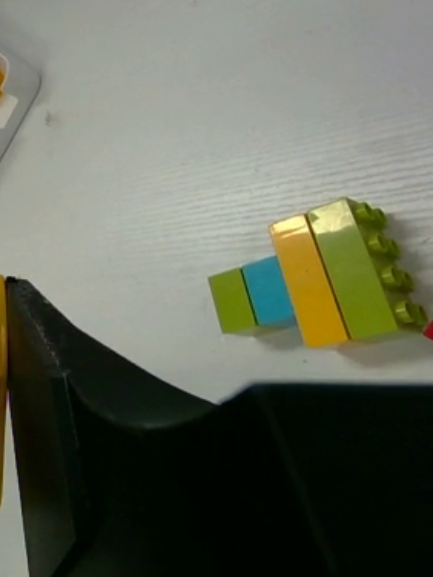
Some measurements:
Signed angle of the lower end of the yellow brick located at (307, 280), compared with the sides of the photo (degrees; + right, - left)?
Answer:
18
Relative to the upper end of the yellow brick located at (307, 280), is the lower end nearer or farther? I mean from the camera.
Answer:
Nearer.
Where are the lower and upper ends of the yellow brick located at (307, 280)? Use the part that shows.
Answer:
(327, 345) and (287, 218)
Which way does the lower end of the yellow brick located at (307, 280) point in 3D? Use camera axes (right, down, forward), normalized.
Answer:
[0.21, 0.96, -0.21]
